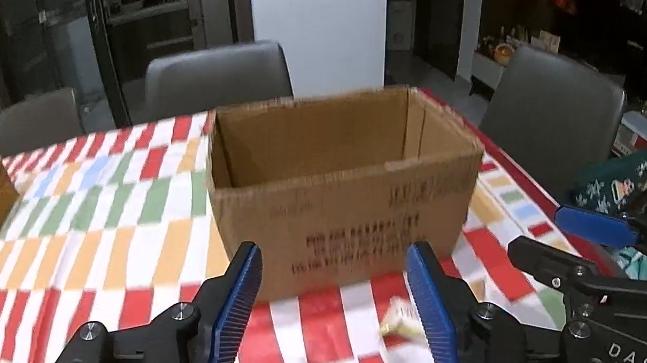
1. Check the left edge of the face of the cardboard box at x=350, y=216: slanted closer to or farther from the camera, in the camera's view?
closer to the camera
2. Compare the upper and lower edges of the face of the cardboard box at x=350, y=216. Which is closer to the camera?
the upper edge
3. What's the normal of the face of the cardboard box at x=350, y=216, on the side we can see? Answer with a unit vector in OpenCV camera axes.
[0.23, 0.60, -0.76]
